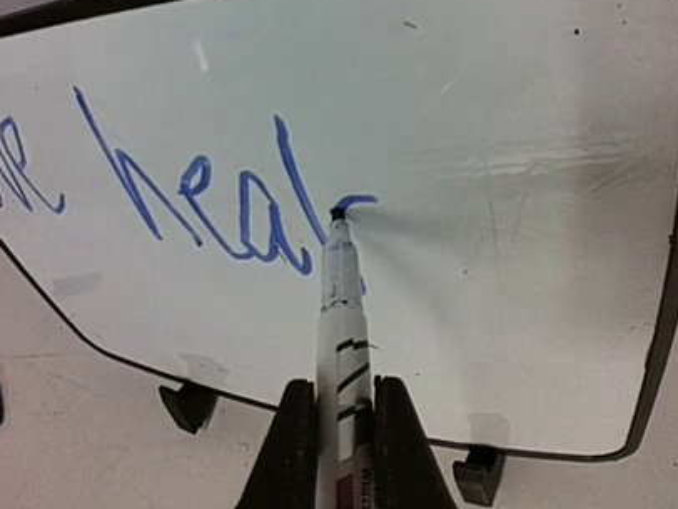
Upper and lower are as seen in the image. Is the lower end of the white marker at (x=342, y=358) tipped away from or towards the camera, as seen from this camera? towards the camera
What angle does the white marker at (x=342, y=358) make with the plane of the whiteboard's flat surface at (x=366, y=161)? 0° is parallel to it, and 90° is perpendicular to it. 62°
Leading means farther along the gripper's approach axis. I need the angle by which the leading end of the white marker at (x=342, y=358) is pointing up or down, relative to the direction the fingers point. 6° down
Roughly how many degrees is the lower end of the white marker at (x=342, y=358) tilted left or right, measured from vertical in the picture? 1° right
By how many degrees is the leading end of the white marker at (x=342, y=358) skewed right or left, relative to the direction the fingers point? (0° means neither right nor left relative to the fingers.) 1° left
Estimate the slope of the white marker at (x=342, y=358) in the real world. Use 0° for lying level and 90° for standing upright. 27°
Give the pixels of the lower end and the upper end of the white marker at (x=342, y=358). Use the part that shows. (x=346, y=508) and (x=339, y=207)
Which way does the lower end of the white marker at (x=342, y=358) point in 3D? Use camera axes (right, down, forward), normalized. x=0.01, y=0.57, z=-0.82
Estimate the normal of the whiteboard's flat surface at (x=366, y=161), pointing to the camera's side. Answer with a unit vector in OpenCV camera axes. x=-0.35, y=0.76, z=-0.55
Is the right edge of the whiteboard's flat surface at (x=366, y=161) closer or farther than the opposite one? closer
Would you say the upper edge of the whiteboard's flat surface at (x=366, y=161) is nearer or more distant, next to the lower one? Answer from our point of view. nearer
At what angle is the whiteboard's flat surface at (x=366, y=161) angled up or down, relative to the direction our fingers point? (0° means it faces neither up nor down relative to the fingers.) 13° down
